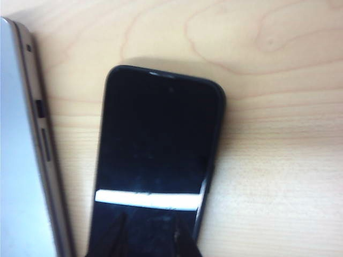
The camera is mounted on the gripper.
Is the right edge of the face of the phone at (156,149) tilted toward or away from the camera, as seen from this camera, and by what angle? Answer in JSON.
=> {"direction": "toward", "degrees": 23}
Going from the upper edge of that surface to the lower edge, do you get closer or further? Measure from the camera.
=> further
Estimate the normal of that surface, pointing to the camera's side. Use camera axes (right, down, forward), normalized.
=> [-0.32, 0.14, -0.94]
